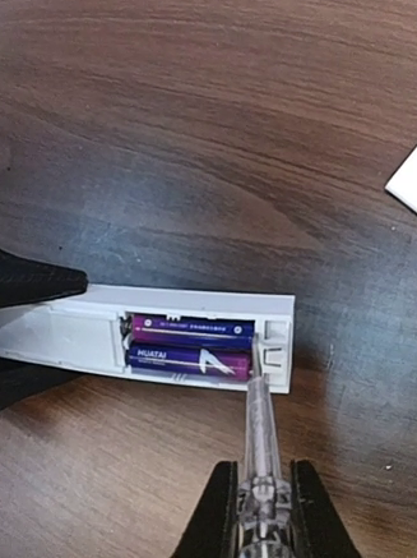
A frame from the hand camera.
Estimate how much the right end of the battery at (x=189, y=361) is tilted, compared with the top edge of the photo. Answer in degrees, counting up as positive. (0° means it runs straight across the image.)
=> -7
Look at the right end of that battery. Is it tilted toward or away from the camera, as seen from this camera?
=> toward the camera
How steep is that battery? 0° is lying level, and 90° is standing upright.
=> 6 degrees
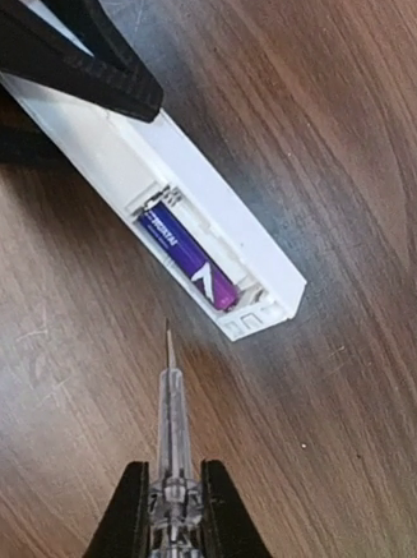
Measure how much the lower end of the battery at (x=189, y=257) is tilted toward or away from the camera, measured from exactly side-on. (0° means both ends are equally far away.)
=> 10 degrees away from the camera
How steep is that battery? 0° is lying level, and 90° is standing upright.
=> 6 degrees
